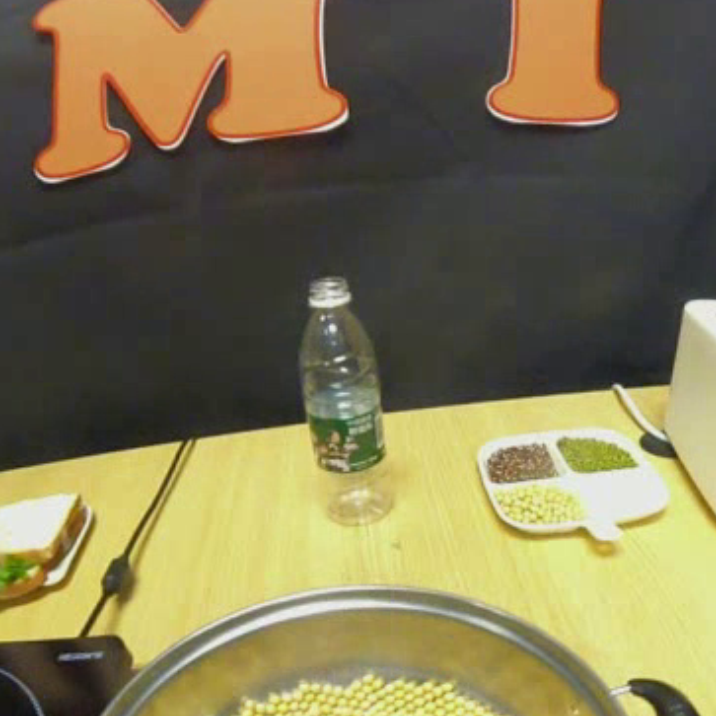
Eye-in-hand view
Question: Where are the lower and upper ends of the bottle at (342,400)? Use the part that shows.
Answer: (360,523) and (328,276)

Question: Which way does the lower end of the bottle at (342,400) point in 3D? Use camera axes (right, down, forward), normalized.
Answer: [0.10, 0.98, 0.19]

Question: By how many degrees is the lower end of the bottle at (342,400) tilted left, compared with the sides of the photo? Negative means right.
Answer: -7

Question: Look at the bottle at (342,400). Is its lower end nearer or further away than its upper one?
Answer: Further away

